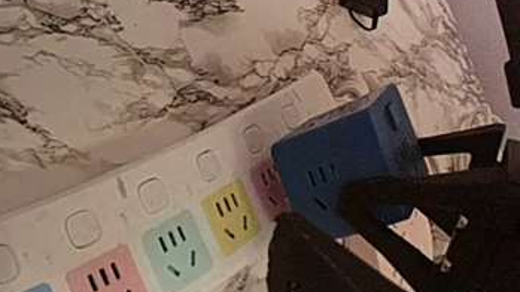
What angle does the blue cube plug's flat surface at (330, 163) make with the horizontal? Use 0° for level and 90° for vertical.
83 degrees

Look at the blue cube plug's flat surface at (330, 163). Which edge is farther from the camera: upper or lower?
lower

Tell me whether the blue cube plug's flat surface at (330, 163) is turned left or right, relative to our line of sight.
left

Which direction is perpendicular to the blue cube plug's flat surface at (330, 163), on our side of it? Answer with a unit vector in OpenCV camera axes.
x=-0.49, y=0.25, z=-0.84

